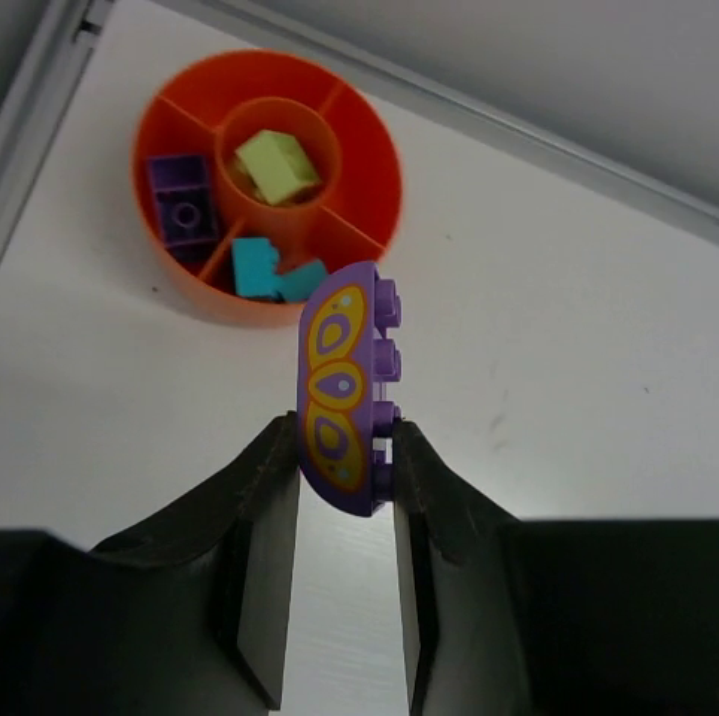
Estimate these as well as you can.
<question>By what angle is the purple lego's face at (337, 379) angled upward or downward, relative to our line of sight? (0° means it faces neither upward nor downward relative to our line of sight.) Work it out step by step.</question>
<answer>Normal (right, down, forward): x=-0.46, y=-0.14, z=-0.87
Result: upward by 7°</answer>
